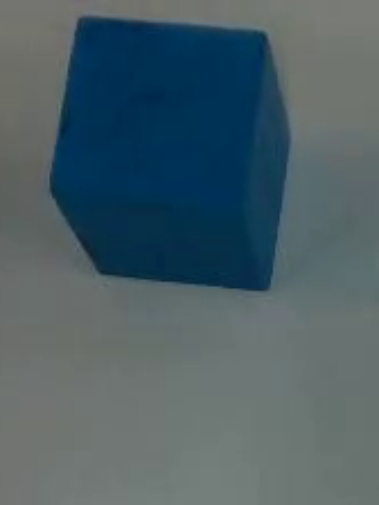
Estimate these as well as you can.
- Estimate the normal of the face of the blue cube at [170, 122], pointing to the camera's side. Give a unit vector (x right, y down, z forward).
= (-0.13, -0.39, -0.91)
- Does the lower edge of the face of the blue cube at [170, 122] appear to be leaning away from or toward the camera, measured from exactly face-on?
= toward the camera
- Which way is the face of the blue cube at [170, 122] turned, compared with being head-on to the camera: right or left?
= left
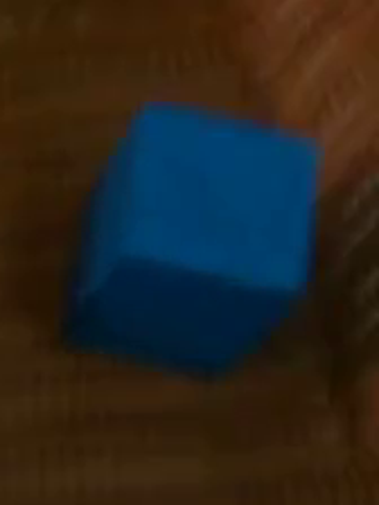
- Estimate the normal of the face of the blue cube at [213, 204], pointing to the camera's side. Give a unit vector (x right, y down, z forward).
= (0.30, -0.45, -0.84)
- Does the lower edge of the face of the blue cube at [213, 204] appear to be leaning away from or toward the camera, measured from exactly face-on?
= toward the camera
